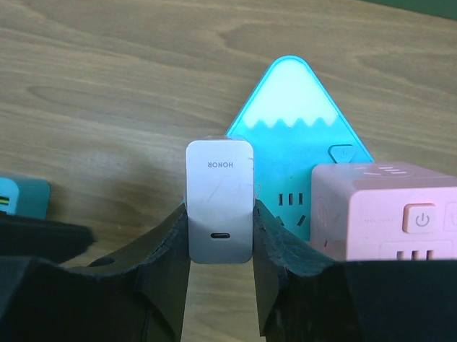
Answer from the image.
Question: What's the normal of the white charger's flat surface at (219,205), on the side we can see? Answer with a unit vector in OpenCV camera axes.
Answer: [0.00, 0.07, -1.00]

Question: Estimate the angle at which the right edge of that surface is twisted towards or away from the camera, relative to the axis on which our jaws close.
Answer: Away by 1 degree

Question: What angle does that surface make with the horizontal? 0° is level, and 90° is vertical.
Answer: 6 degrees

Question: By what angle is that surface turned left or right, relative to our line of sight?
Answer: Left by 2 degrees

